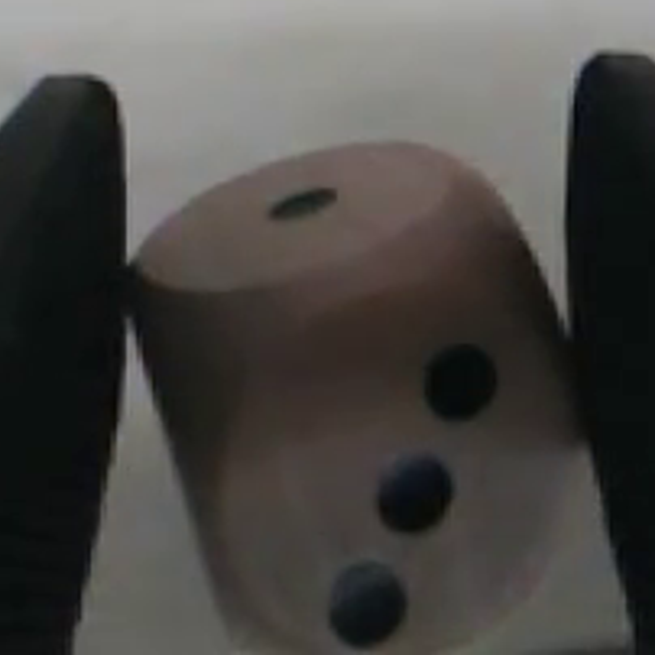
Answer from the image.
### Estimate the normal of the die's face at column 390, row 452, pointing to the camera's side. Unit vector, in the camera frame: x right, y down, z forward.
[0.36, 0.27, -0.89]

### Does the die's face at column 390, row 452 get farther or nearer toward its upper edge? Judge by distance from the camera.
nearer

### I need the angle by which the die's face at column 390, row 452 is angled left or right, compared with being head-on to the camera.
right by 24 degrees

